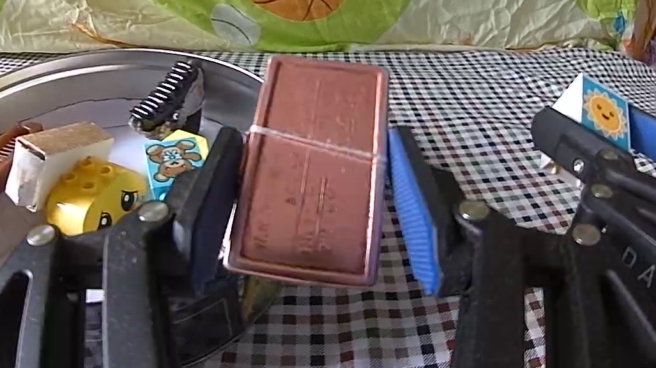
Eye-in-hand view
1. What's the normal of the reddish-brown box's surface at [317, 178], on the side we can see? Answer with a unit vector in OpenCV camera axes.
(0.11, -0.28, -0.95)
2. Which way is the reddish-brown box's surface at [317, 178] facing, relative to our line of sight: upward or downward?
up
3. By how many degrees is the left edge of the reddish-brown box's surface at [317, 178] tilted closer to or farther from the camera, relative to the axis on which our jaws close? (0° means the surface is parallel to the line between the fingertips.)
closer by 4 degrees
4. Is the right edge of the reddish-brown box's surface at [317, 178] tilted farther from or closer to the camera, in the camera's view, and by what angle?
farther by 5 degrees
